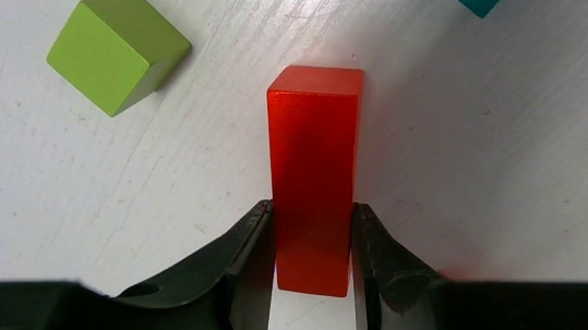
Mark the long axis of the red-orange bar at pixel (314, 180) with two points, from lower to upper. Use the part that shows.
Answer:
(312, 296) and (316, 67)
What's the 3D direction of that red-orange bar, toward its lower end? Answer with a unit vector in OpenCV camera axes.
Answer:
(0.01, 0.85, 0.52)
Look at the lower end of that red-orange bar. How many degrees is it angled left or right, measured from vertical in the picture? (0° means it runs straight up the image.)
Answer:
left by 1°
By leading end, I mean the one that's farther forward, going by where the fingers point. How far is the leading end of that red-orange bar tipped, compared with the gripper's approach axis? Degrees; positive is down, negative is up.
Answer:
-71
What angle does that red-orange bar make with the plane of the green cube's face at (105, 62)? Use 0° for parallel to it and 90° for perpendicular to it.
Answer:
3°
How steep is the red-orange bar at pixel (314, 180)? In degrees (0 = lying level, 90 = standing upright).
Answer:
2°
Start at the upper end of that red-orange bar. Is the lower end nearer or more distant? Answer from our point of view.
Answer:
more distant
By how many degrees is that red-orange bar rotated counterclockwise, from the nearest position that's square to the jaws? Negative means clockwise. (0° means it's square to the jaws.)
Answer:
-2
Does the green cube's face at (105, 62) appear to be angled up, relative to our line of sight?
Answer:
no
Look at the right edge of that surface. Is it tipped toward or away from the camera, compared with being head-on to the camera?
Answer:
toward
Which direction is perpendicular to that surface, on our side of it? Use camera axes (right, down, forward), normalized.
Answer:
(-0.23, 0.47, -0.85)
